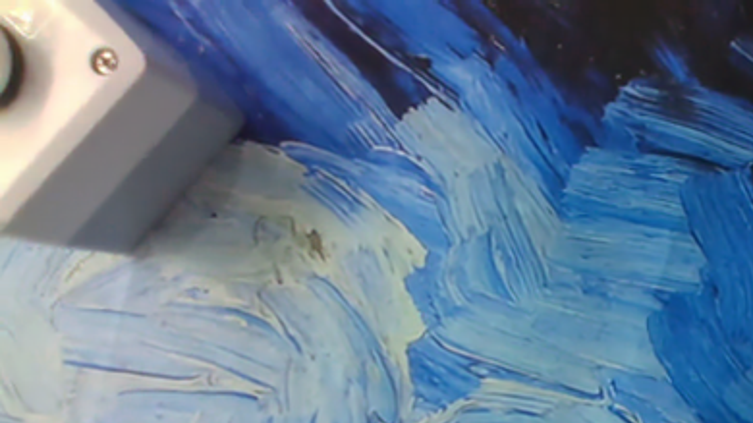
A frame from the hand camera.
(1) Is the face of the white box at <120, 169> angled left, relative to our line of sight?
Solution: no
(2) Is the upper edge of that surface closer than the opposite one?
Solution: yes
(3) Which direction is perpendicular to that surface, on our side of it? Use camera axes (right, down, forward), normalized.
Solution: [0.70, 0.65, -0.30]
